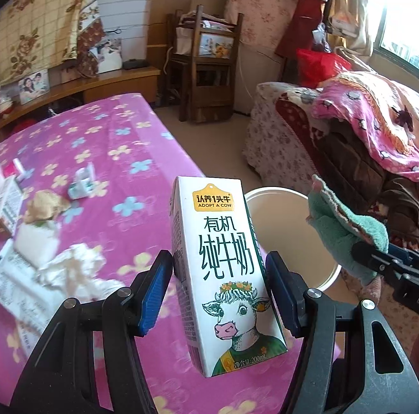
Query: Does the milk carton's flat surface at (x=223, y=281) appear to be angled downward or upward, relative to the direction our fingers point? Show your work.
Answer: Normal (right, down, forward): (0.19, -0.47, -0.86)
Fingers: (0.04, -0.26, 0.97)
Result: upward
